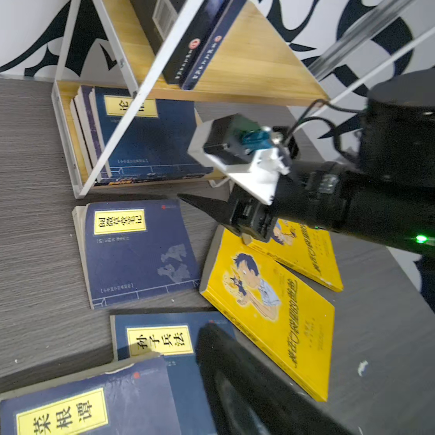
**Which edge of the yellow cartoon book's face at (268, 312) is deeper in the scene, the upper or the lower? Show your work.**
Normal (right, down, forward): x=0.68, y=-0.42, z=-0.59
Result: upper

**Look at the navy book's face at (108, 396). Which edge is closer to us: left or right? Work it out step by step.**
Normal (right, down, forward): x=0.67, y=-0.24, z=-0.70
Result: left

